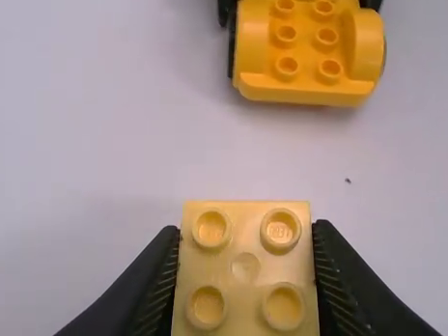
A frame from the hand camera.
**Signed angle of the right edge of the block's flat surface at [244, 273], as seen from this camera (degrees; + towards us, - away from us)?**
1

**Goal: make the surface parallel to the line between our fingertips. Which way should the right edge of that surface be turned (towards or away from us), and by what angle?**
turn it 1° away from us

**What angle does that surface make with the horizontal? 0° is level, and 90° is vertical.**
8°

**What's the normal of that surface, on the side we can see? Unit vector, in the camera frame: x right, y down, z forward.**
(-0.07, -0.36, -0.93)

